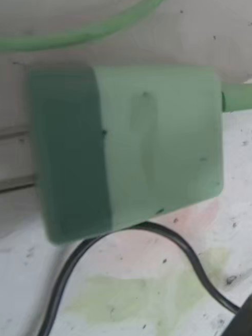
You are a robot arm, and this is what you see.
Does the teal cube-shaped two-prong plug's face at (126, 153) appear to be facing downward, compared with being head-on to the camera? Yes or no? yes
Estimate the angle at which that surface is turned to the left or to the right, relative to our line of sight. to the right by 15 degrees
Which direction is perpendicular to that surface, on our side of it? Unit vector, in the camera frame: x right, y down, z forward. (0.25, 0.29, -0.92)
